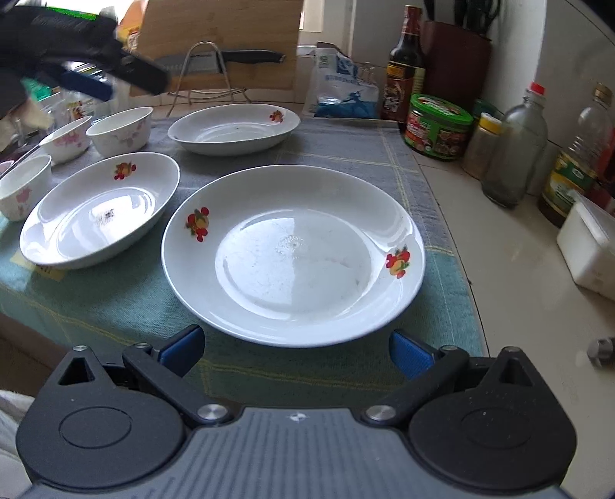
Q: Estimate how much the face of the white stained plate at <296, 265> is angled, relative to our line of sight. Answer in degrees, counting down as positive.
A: -42
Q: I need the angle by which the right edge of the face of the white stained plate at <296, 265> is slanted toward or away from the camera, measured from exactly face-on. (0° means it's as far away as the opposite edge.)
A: away from the camera by 2 degrees
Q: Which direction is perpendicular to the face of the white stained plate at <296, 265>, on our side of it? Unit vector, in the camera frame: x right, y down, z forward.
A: [0.05, -0.71, -0.70]
